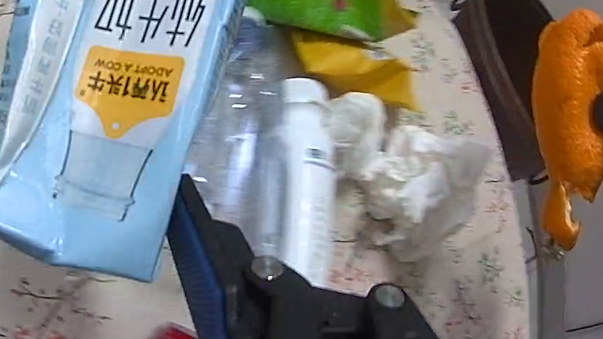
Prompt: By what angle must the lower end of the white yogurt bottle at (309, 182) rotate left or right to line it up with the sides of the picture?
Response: 0°

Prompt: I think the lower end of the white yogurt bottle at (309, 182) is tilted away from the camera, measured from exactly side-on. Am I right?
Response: No

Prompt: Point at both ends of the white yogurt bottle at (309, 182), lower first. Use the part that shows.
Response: (304, 287) and (304, 76)

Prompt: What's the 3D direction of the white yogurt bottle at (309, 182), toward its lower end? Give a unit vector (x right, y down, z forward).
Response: [0.03, 0.94, -0.35]

